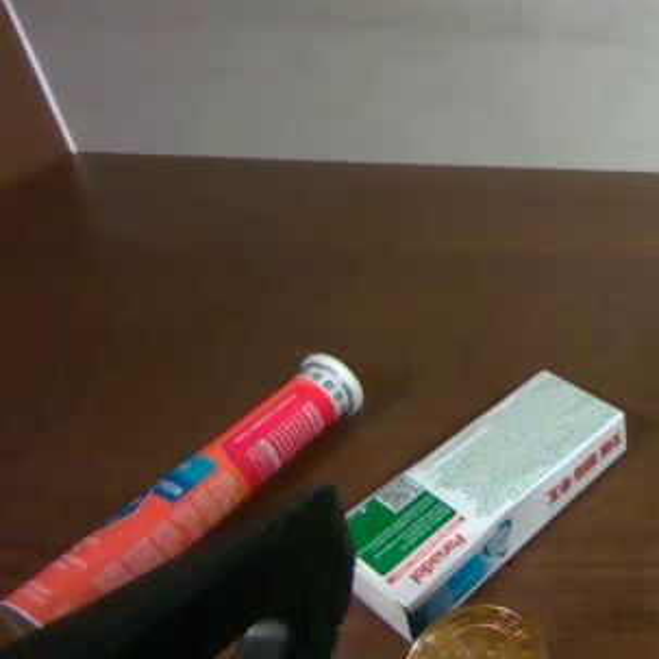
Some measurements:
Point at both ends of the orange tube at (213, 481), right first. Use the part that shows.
(352, 374) and (26, 625)
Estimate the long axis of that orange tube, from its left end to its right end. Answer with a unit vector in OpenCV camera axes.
[0.69, -0.52, 0.51]
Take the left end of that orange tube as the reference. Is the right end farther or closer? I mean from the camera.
farther
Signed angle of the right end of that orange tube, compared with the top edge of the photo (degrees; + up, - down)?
38
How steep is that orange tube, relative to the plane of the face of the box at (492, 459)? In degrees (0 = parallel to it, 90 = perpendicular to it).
1 degree
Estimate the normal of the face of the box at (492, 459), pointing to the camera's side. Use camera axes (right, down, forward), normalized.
[-0.21, -0.82, -0.53]
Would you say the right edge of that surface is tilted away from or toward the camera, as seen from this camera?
toward
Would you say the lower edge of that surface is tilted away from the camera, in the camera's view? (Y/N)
N
